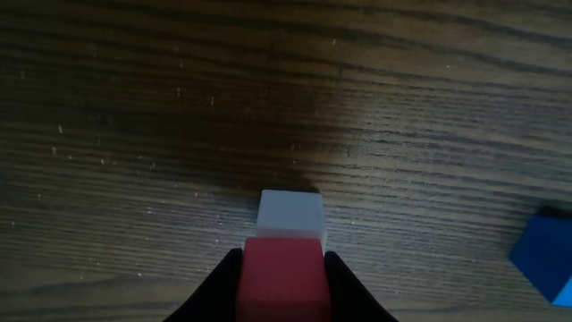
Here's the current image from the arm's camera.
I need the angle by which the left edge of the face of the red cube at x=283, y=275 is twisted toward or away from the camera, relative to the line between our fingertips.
2 deg toward
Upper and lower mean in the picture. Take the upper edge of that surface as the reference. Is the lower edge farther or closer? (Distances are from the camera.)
closer
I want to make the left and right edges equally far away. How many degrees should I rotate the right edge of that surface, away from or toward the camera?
turn it 2 deg toward the camera
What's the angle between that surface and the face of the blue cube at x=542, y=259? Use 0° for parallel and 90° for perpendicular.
84 deg
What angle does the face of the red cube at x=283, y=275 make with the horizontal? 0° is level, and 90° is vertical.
89 deg
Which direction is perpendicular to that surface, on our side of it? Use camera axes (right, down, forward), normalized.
x=0.03, y=-0.90, z=-0.43
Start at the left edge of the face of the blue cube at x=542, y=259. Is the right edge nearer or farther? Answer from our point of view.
nearer
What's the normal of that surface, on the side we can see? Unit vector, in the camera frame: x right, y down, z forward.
x=-0.99, y=-0.15, z=-0.01
